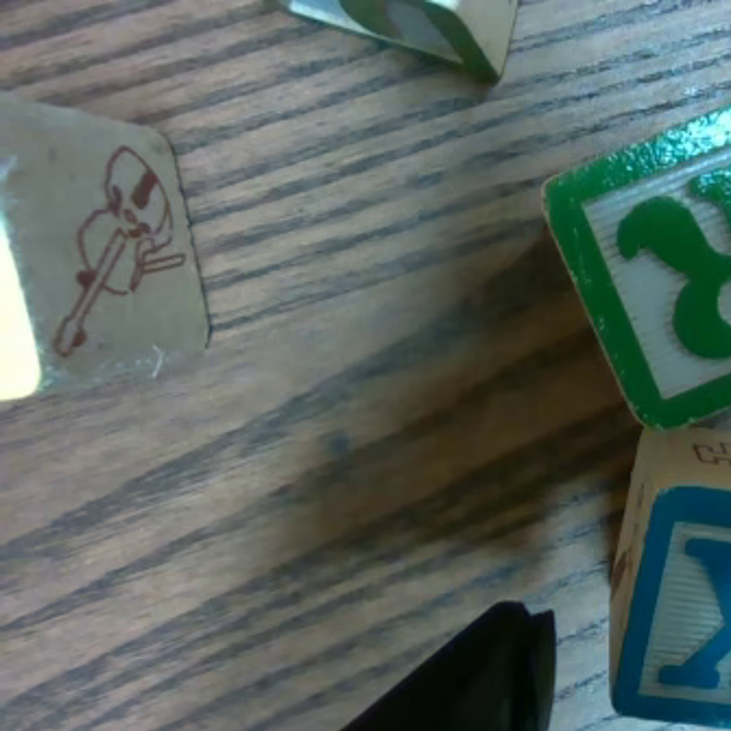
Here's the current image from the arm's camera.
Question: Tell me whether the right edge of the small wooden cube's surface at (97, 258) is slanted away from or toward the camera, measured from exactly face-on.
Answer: Away from the camera

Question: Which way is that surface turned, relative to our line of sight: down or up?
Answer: Up

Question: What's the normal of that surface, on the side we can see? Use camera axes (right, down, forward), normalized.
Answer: [0.94, -0.07, -0.33]

